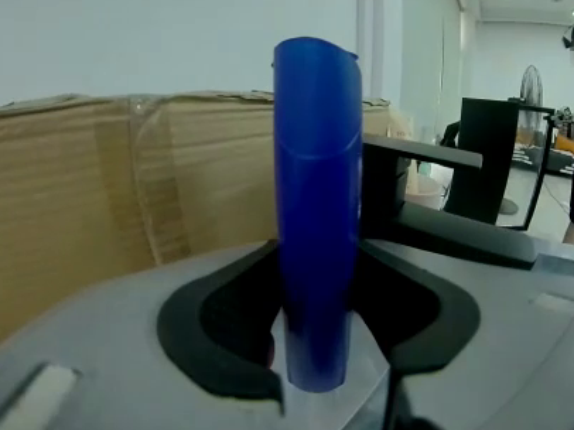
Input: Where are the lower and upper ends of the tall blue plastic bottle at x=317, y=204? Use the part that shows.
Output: x=315, y=391 and x=316, y=37
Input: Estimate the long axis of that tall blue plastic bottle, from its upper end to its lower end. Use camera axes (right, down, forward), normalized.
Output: [0.03, 0.91, 0.42]
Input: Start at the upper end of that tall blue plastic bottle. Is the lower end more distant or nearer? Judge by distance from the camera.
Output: More distant
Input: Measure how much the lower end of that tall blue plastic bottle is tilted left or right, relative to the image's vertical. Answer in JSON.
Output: {"direction": "none", "degrees": 0}
